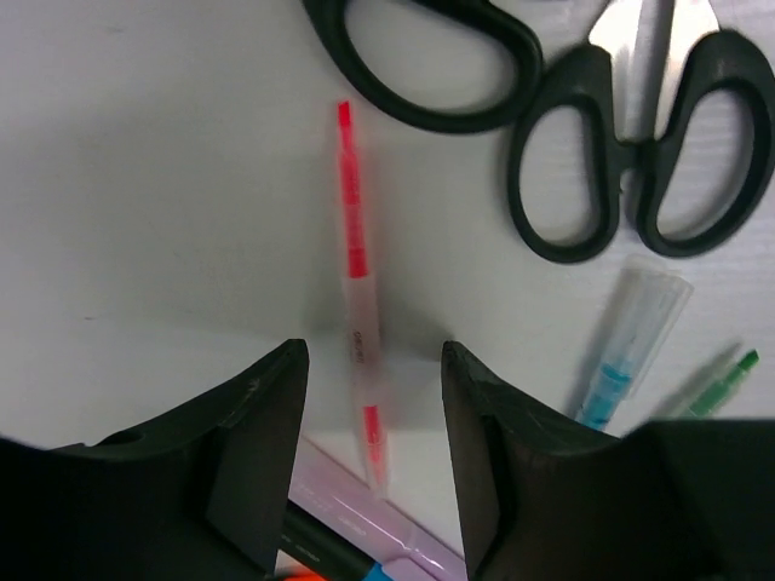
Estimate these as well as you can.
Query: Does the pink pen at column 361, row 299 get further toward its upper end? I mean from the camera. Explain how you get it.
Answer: Ends: upper column 343, row 102; lower column 379, row 496
Axis, lower to upper (right, down, forward): x=-0.05, y=-0.86, z=-0.51
Result: Nope
